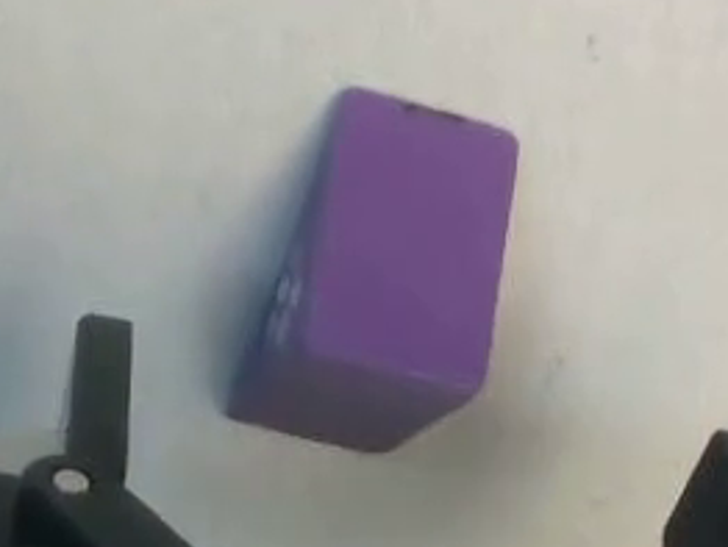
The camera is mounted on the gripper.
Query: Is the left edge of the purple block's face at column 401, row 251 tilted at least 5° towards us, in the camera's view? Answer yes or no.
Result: yes
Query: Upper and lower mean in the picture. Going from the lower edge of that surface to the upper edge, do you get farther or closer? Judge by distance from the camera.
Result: farther
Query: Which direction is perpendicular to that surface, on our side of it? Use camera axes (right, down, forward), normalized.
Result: [0.25, -0.35, -0.90]
